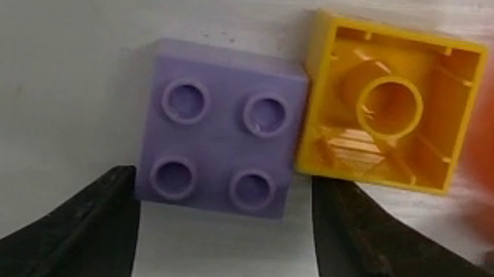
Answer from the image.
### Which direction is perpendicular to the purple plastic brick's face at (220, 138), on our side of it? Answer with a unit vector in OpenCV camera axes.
[0.05, 0.28, -0.96]

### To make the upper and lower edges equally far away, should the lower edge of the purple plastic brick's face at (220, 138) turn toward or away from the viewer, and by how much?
Turn it 17 deg toward the viewer

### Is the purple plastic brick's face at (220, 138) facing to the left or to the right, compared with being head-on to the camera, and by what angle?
0 deg

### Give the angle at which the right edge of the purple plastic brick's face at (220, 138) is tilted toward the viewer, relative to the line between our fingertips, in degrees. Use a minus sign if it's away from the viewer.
-3

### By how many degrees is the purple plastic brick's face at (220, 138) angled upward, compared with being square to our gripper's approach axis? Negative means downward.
37

